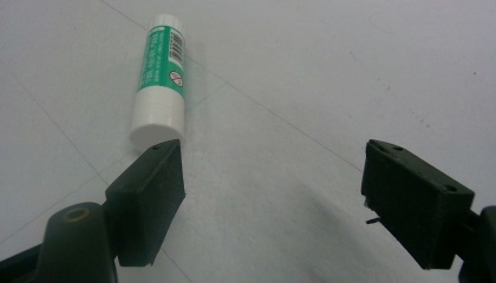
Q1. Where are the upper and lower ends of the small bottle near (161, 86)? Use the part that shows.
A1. (167, 14) and (156, 151)

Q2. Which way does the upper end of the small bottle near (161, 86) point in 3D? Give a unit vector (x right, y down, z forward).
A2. (-0.13, -0.83, 0.54)

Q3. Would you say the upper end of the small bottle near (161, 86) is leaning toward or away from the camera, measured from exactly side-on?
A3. away

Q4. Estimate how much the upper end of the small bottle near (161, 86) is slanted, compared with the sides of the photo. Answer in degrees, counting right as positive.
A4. 4

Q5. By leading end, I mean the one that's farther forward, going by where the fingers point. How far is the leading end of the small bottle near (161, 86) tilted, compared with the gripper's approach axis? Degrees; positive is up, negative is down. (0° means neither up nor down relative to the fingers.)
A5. 39

